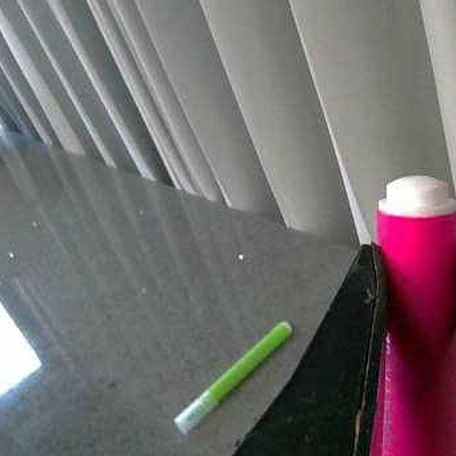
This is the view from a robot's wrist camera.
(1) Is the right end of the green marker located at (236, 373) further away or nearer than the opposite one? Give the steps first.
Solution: Ends: right (289, 324); left (178, 428)
Axis, left to right (right, down, forward): (0.76, -0.55, 0.33)
Result: further away
